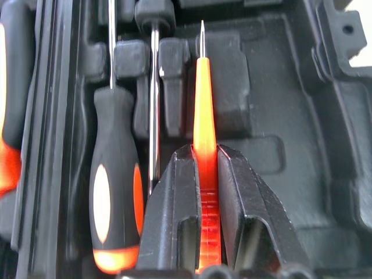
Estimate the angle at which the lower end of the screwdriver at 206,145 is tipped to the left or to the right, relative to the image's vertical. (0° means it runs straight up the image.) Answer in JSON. {"direction": "right", "degrees": 3}
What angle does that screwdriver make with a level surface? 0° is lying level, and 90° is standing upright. 0°
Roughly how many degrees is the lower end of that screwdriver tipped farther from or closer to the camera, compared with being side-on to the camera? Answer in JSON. {"direction": "closer", "degrees": 15}
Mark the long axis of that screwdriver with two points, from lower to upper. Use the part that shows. 213,272 and 199,21
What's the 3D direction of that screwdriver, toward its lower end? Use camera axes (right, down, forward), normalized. [0.03, 0.97, -0.23]
